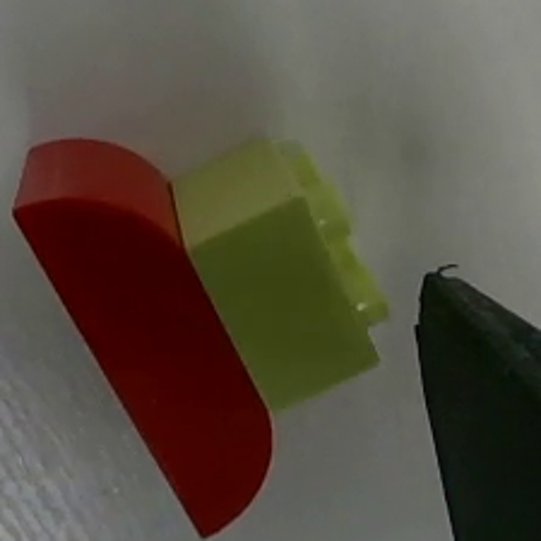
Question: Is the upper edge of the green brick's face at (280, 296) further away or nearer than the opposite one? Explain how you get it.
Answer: Normal (right, down, forward): x=0.16, y=0.40, z=-0.90
Result: Nearer

